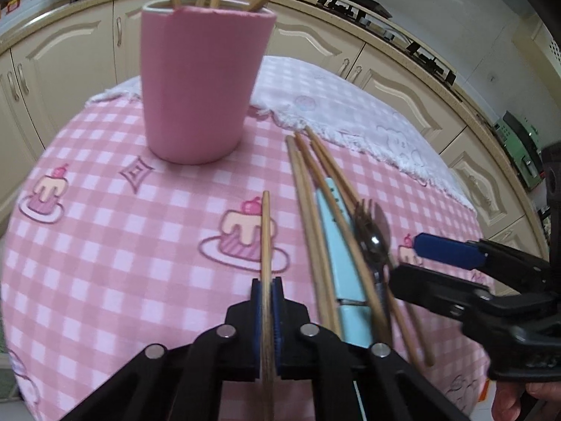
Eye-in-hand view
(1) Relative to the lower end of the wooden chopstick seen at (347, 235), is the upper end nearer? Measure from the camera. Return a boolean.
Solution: false
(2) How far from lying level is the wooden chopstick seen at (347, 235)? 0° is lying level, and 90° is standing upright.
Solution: 4°
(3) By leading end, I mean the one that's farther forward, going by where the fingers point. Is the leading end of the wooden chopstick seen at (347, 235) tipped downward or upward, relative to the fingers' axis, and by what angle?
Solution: up by 48°
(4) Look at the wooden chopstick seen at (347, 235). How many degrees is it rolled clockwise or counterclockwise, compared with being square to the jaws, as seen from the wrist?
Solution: CCW by 21°
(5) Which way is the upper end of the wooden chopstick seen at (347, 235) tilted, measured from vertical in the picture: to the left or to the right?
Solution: left
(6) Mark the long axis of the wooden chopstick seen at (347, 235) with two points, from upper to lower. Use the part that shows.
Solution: (294, 133) and (388, 341)
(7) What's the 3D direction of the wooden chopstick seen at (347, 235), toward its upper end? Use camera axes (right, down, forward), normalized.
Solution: (-0.31, -0.82, 0.47)
